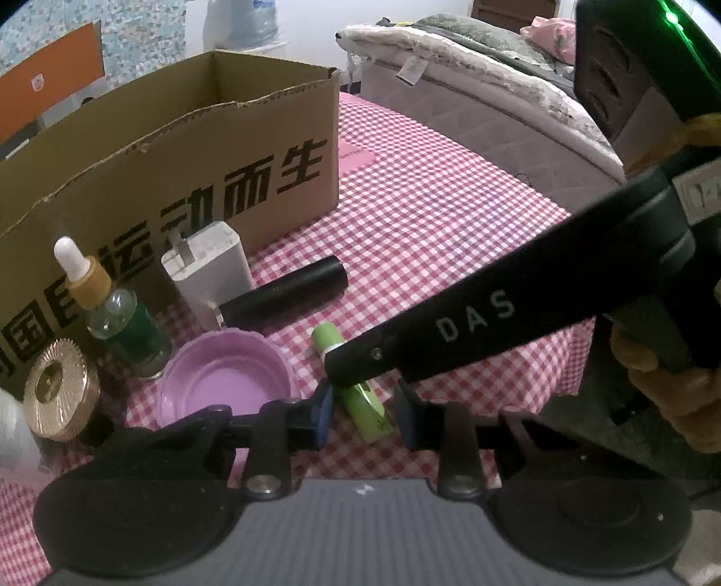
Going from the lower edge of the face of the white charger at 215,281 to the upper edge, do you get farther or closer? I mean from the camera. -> Closer
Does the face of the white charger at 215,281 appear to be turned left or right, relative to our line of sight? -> Right
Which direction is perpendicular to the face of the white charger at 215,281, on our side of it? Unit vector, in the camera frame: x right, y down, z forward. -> x=0.70, y=0.55, z=-0.46
